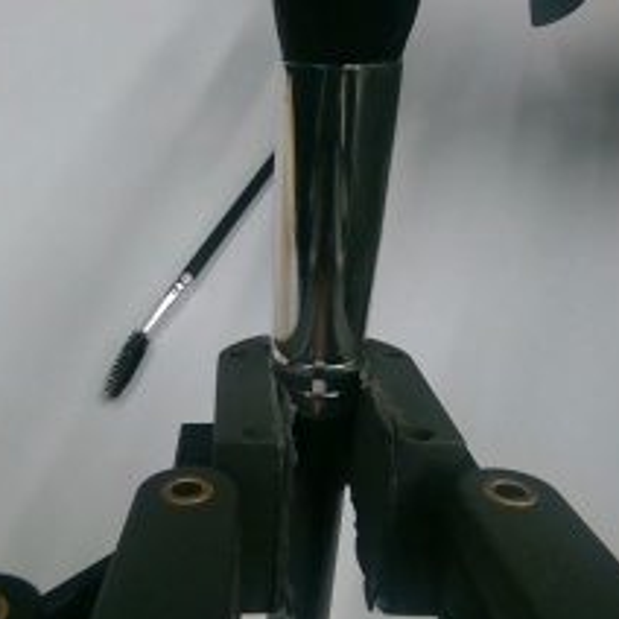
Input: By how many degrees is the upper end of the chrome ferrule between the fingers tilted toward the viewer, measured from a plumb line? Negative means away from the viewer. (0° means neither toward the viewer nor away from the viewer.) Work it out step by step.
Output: Ends: upper (340,61); lower (314,416)
Axis, lower to upper (right, down, forward): (0.06, -0.92, -0.39)
Up: (0.19, -0.54, -0.82)
Result: -31
